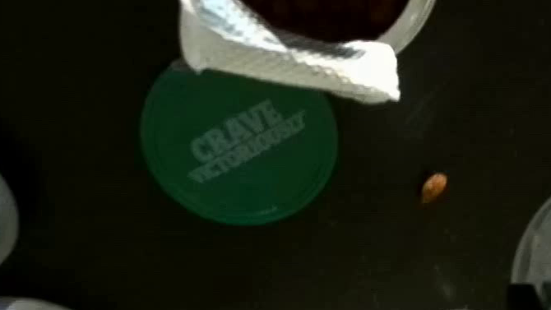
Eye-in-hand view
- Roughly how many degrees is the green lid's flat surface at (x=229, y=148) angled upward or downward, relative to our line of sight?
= 20° downward.
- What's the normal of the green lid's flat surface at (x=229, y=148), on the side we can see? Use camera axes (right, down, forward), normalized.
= (0.01, 0.36, -0.93)
